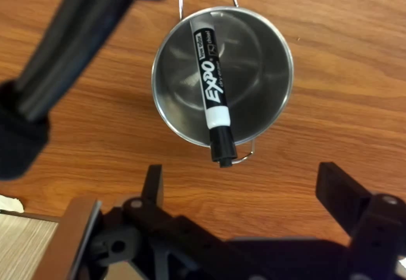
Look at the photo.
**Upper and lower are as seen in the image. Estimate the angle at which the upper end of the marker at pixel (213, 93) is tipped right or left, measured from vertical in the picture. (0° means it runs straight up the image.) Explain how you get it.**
Ends: upper (199, 14); lower (226, 166)
Result: 10 degrees left.

